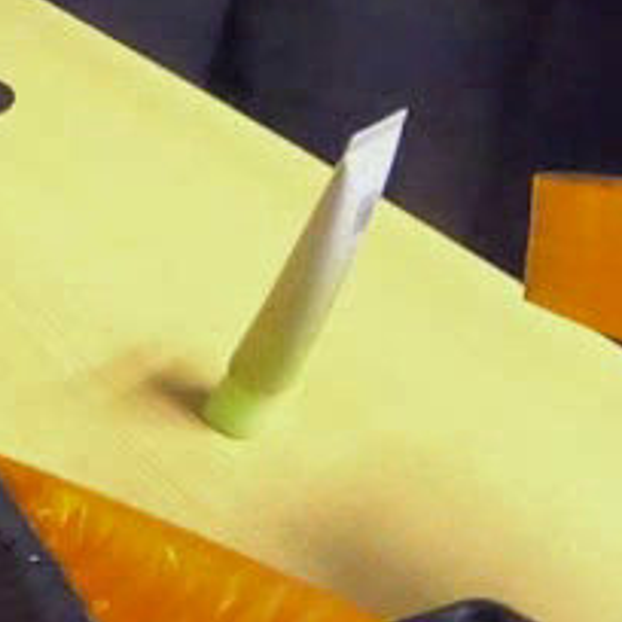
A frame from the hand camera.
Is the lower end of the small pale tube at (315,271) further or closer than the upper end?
further

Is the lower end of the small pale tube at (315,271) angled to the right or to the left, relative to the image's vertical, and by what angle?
27° left

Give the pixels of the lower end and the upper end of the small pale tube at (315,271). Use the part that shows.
(224,430) and (389,105)

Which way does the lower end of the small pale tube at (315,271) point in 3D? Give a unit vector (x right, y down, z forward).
x=-0.36, y=0.76, z=0.54

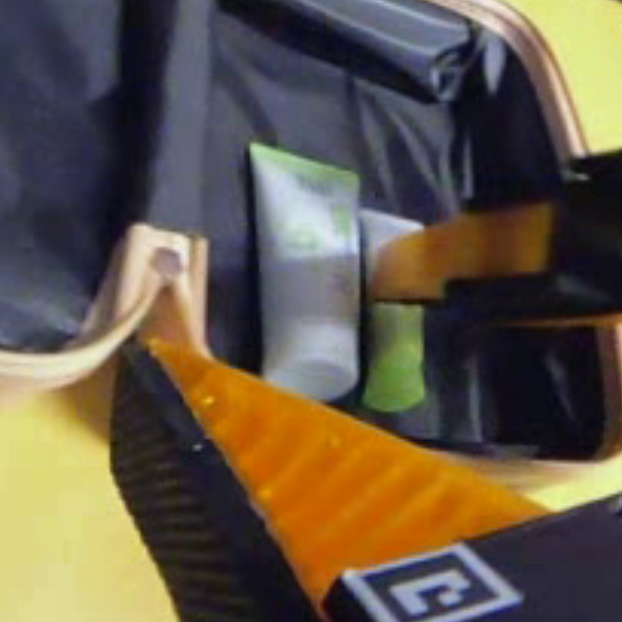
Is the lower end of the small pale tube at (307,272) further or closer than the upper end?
closer

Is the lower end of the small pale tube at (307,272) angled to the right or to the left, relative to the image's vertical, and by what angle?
3° right

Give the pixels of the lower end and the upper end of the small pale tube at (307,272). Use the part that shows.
(312,403) and (296,142)

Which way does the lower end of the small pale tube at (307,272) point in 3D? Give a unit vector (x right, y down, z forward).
x=0.07, y=0.82, z=-0.57

